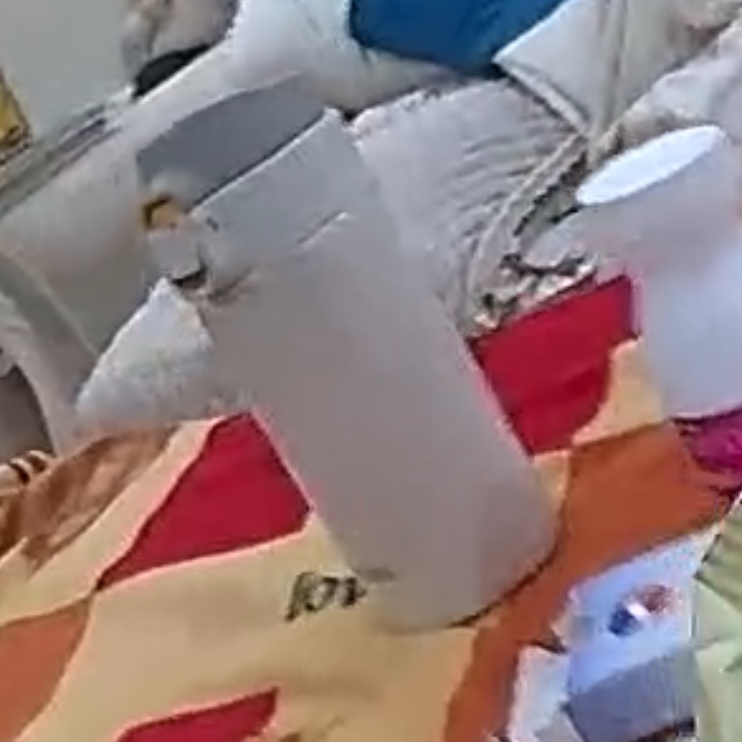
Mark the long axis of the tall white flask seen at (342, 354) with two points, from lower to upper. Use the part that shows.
(496, 600) and (201, 104)

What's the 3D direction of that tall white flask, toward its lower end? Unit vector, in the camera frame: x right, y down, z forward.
x=0.52, y=0.81, z=0.27

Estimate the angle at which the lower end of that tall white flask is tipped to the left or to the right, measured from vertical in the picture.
31° to the right

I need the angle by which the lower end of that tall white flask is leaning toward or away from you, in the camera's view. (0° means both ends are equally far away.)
15° away from me

